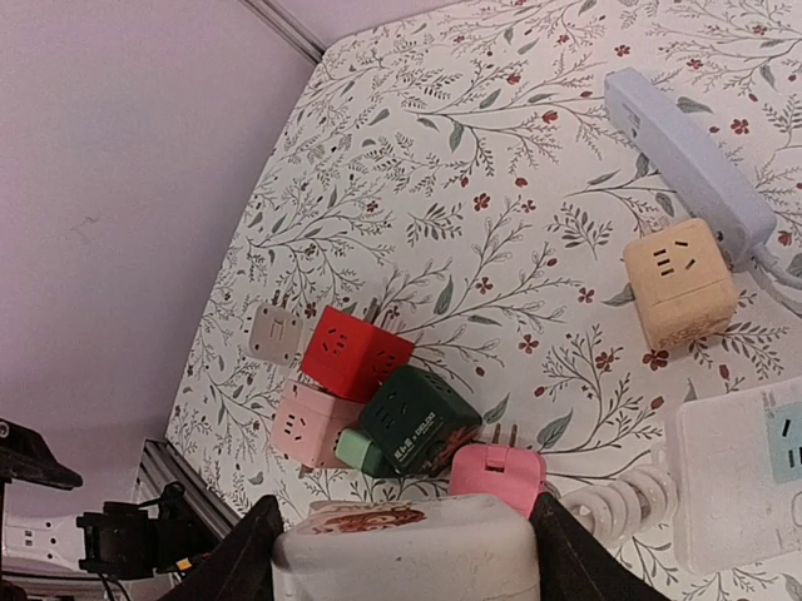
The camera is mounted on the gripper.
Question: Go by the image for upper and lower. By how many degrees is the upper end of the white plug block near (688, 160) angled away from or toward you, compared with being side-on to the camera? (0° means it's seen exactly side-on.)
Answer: 31° away from me.

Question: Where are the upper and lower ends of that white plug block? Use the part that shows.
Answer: (602, 82) and (766, 248)

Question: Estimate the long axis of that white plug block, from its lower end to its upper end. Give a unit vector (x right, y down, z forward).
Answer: [-0.26, -0.79, 0.56]

